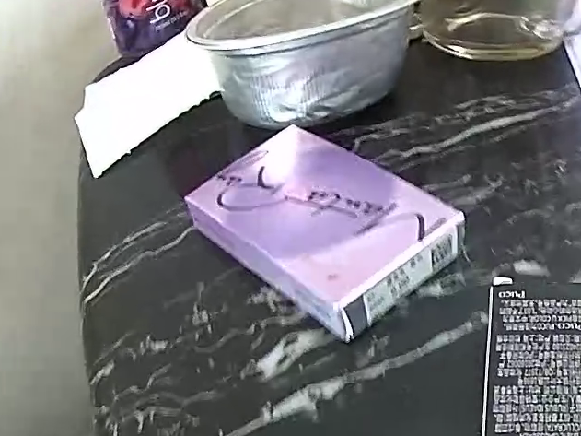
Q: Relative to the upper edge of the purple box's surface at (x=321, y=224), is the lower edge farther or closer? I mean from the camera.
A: Closer.
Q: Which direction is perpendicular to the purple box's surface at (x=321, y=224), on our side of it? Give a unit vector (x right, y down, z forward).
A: [-0.23, -0.72, -0.65]
